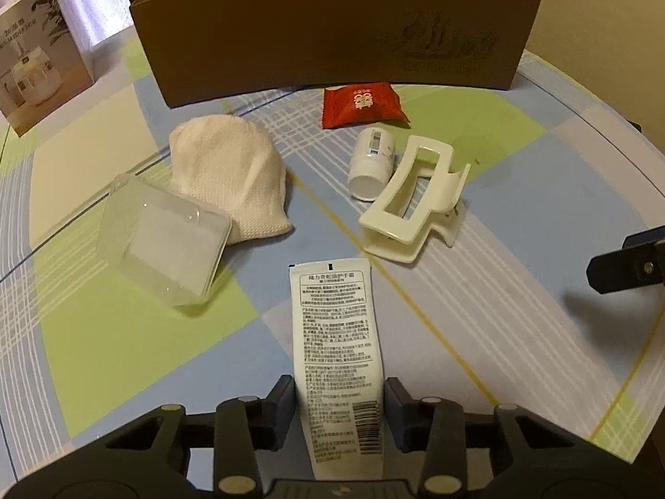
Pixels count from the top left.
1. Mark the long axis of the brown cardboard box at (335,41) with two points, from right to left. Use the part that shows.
(535,62) and (137,75)
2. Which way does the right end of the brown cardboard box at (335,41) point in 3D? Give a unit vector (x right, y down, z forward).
[1.00, -0.08, 0.03]
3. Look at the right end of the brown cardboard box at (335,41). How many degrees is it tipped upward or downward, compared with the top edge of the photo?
Up by 2 degrees.
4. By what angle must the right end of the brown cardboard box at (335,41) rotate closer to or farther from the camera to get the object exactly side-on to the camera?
Turn it closer to the camera by 6 degrees.
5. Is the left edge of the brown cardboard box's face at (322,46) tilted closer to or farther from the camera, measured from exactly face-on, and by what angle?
Closer by 4 degrees.
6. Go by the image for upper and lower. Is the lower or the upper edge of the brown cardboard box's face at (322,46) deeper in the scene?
Lower.
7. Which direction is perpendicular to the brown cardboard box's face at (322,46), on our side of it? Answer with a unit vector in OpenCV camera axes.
[0.08, 0.86, -0.50]
